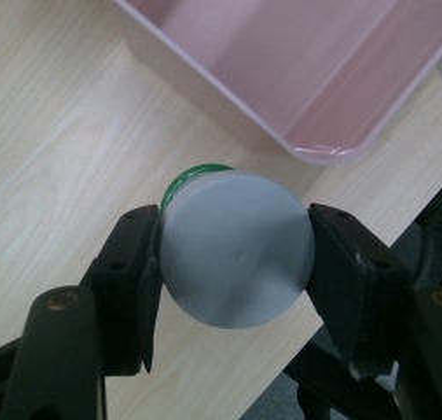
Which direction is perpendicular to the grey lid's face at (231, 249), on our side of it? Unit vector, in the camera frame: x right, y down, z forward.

(0.15, 0.17, -0.97)

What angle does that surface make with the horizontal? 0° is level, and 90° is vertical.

1°

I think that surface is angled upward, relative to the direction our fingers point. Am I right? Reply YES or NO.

YES

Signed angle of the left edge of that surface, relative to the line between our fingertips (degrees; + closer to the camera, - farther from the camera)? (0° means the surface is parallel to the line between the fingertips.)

5

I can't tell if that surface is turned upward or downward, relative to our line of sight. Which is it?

Down

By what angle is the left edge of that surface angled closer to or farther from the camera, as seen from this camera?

Closer by 10°

